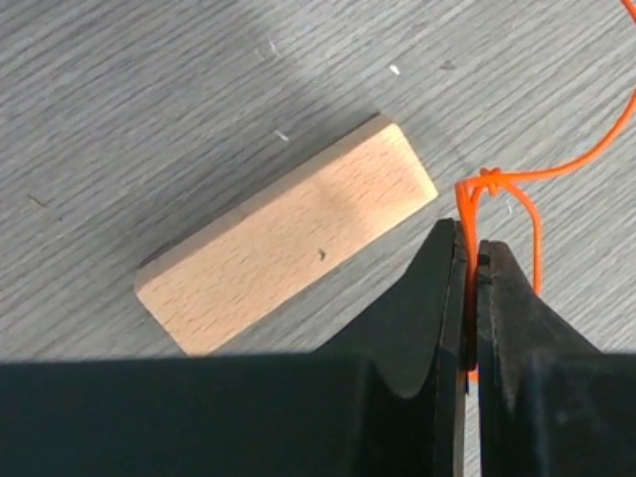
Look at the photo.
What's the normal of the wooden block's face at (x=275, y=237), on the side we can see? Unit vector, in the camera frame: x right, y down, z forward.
x=0.16, y=0.30, z=-0.94

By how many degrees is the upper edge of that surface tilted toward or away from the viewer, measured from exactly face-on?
Toward the viewer by 17°.

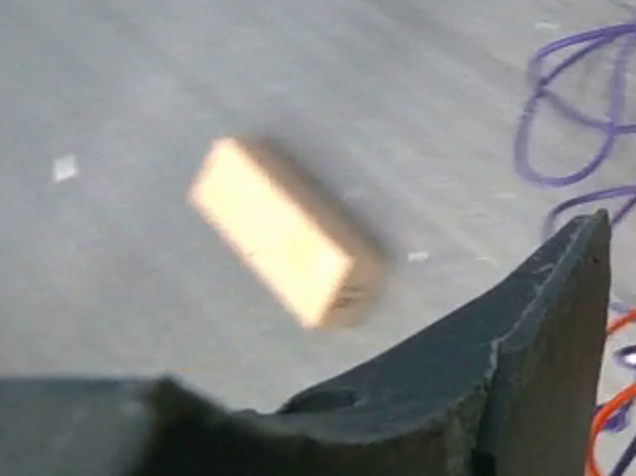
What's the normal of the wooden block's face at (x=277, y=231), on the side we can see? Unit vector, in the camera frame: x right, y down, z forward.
x=-0.77, y=-0.07, z=-0.64

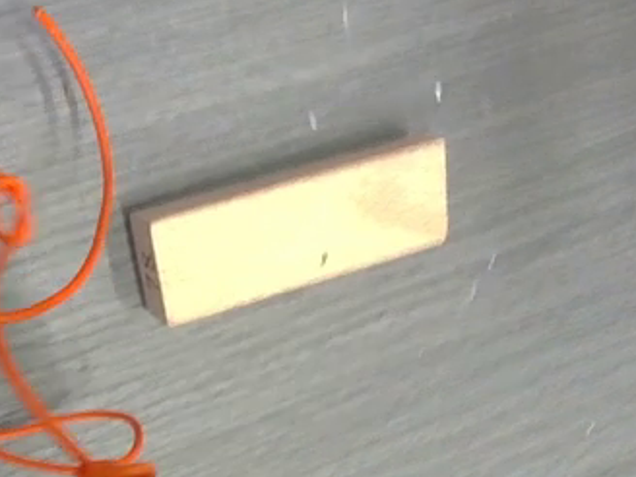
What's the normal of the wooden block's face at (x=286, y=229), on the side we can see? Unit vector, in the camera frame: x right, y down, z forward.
x=0.51, y=0.18, z=-0.84

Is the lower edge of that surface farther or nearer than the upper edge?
Farther.

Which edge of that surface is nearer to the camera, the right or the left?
The left edge.

